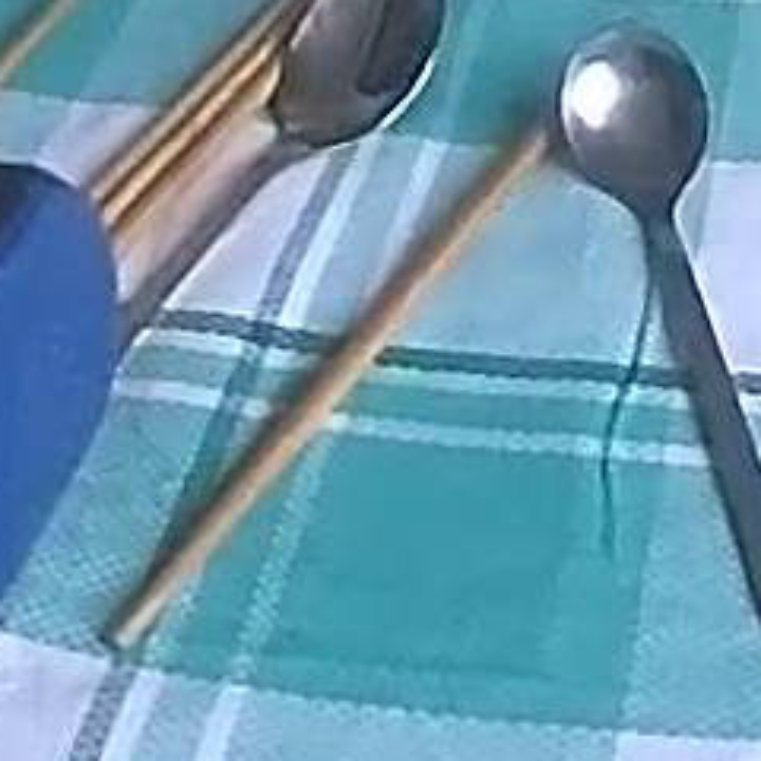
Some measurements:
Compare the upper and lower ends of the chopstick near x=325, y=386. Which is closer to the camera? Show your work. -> Ends: upper x=544, y=125; lower x=108, y=643
Axis, lower to upper (right, down, forward): (0.51, -0.64, 0.57)
Result: Lower
